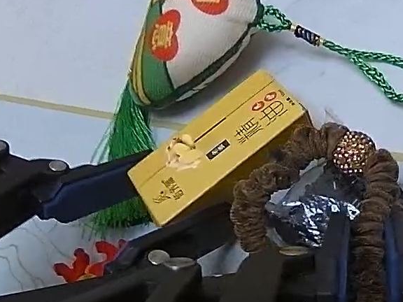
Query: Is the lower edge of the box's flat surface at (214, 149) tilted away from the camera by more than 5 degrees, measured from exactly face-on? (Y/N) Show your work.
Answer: Normal (right, down, forward): (-0.38, -0.43, -0.82)
Result: N
